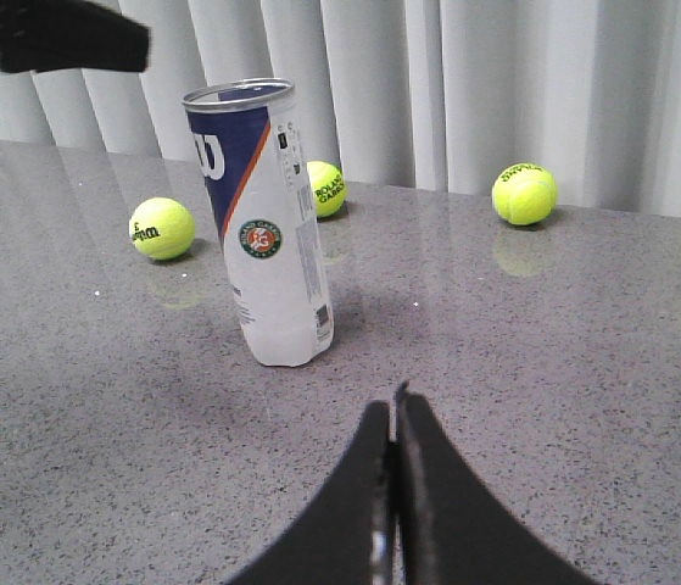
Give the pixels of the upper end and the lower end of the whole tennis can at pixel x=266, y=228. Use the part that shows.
x=235, y=81 and x=295, y=365

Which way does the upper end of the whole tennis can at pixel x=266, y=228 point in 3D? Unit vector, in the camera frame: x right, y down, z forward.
[-0.12, -0.82, -0.56]

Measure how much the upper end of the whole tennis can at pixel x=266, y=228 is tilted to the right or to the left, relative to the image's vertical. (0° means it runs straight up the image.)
12° left

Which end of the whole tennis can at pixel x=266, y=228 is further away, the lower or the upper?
lower

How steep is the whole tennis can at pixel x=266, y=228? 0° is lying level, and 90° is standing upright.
86°

